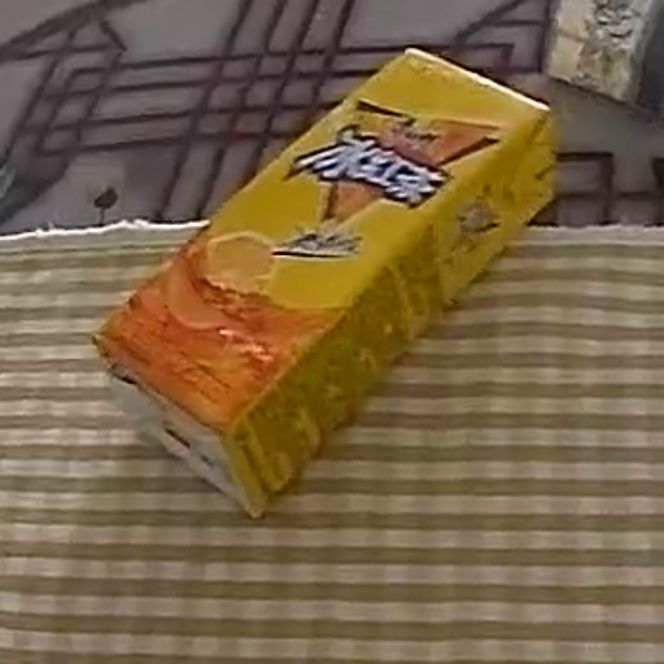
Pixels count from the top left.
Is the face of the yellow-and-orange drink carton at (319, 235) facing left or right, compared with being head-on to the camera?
left
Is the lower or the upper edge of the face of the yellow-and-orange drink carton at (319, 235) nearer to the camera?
the lower edge
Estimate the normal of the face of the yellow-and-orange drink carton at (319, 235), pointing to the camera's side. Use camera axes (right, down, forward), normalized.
[-0.22, -0.63, -0.75]
